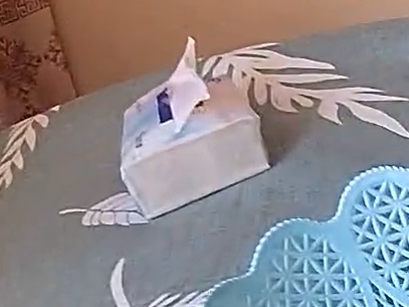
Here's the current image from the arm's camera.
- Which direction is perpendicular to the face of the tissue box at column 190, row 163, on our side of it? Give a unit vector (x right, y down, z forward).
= [0.08, 0.30, -0.95]
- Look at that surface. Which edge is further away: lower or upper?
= the lower edge
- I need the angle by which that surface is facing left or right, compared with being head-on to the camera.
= 4° right
